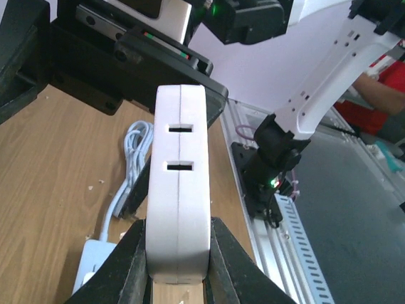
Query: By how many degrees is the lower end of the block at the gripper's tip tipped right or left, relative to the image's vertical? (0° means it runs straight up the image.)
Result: Left by 3°.
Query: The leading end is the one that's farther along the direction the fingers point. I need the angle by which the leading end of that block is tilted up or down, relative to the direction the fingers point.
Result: Up by 37°.
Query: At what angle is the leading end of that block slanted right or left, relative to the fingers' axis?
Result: Right by 5°.
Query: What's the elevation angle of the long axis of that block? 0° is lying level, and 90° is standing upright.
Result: 22°.
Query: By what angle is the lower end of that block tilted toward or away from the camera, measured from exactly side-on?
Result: Toward the camera by 22°.
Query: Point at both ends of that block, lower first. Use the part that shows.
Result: <174, 283> and <184, 84>
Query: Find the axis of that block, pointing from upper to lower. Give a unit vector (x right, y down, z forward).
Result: (-0.01, 0.91, -0.42)
